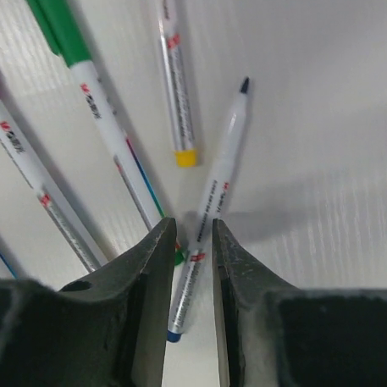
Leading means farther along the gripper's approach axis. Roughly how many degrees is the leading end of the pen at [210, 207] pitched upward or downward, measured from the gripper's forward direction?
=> Up by 56 degrees.
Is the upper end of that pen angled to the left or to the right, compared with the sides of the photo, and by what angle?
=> Right by 17 degrees.
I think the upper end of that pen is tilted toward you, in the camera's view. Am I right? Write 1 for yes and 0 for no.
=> 1
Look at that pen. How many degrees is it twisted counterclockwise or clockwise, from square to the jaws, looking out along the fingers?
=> CW by 20 degrees.
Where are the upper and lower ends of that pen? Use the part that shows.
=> [250, 78] and [169, 341]
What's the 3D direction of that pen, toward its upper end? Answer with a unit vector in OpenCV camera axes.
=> [0.27, -0.92, -0.29]
